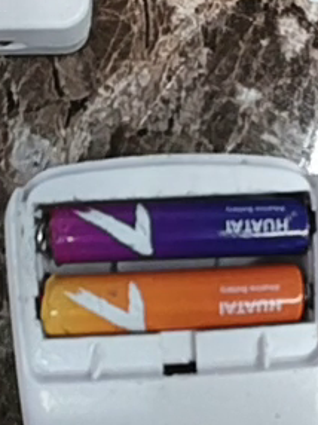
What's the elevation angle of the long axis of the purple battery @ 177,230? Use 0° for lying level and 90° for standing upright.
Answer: 6°
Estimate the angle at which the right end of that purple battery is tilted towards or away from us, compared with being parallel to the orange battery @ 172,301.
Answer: 0°
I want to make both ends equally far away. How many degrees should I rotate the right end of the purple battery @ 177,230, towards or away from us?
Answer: turn it 4° towards us
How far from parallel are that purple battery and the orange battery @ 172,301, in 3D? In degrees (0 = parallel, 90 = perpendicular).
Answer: 1°
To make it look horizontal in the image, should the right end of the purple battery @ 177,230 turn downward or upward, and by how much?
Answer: turn it 2° downward
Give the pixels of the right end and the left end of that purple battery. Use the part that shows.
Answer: 310,225 and 45,235
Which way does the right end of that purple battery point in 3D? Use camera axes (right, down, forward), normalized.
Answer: [1.00, -0.04, 0.02]
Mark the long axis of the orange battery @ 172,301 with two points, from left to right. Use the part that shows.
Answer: 40,308 and 304,291
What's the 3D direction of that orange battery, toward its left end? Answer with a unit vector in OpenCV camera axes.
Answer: [-1.00, 0.06, -0.02]
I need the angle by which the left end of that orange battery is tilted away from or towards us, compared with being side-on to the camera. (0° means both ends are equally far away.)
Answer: 2° towards us
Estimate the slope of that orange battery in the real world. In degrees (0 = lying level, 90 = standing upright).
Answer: 6°
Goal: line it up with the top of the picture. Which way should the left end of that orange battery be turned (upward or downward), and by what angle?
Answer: turn it 4° upward
